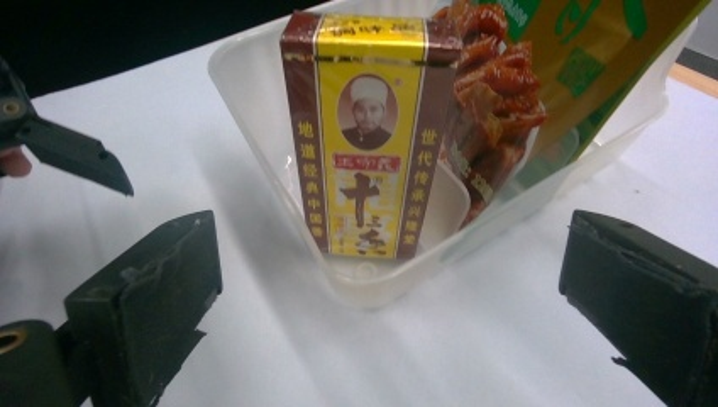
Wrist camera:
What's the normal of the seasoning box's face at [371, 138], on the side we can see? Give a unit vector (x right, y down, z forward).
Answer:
[-0.09, 0.74, -0.67]
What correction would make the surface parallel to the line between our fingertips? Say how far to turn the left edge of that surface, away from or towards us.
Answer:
turn it towards us by 5°
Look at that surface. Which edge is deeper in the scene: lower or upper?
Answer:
lower
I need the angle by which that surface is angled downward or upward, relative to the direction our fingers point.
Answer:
down by 31°
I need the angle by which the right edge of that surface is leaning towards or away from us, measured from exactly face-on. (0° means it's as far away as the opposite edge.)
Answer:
towards by 5°
